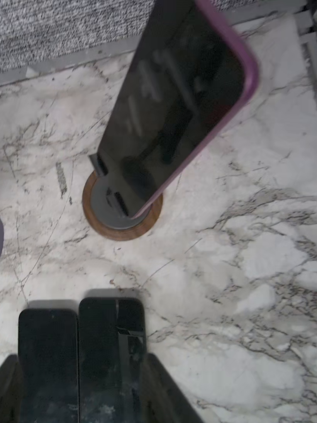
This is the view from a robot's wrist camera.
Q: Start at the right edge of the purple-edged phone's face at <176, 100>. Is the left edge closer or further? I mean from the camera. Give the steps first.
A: Normal (right, down, forward): [-0.75, 0.31, -0.58]
Result: Further.
